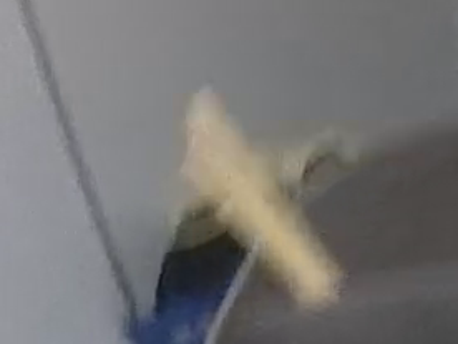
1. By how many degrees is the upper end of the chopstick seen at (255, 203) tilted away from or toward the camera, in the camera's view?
12 degrees away from the camera
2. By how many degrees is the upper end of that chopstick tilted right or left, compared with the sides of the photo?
38 degrees left
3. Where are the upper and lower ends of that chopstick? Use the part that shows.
(178, 106) and (332, 302)
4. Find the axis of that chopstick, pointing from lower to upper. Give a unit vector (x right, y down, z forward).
(-0.58, -0.78, 0.24)
